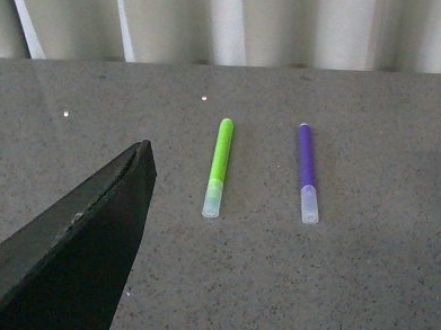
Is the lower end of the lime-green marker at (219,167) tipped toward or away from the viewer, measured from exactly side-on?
toward
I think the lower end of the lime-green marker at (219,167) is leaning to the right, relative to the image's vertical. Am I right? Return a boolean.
false
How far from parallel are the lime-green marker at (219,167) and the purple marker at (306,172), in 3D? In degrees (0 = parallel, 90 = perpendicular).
2 degrees
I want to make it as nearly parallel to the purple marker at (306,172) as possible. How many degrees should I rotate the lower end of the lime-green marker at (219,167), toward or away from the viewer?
turn it toward the viewer by 1 degree
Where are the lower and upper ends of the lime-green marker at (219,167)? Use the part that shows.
(209,217) and (228,118)
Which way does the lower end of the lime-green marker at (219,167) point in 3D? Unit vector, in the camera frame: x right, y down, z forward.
x=-0.13, y=0.71, z=-0.69
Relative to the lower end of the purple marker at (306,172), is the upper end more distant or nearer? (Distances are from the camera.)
more distant
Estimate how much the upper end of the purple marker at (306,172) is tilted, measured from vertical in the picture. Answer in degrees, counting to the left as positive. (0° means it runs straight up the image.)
3
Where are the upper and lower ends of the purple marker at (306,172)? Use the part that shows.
(304,123) and (309,223)
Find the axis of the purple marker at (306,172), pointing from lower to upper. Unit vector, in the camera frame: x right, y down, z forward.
x=0.11, y=-0.70, z=0.70
